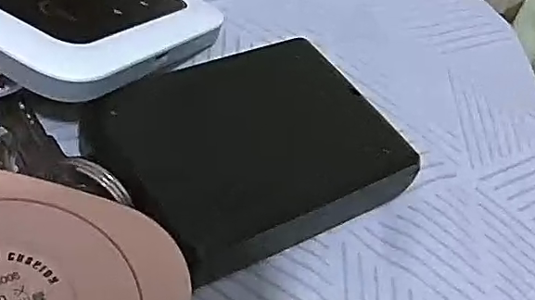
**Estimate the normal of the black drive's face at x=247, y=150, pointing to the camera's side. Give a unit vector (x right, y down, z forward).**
x=0.30, y=-0.64, z=-0.71

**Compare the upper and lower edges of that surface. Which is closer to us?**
The lower edge.

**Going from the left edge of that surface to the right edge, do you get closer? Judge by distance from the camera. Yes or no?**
No.

